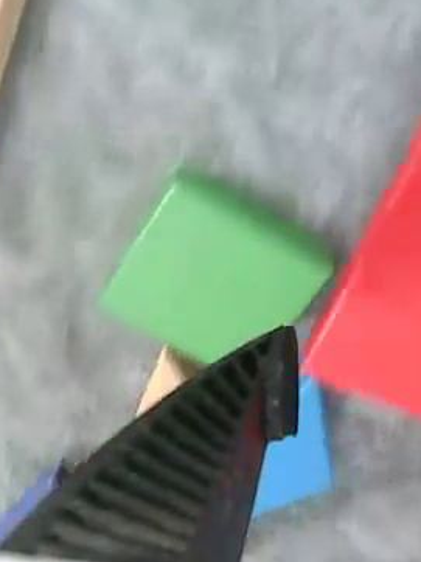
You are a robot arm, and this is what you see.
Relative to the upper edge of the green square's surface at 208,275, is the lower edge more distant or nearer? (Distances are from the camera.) more distant
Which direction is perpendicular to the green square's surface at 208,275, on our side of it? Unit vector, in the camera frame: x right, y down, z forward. (-0.21, 0.53, -0.82)
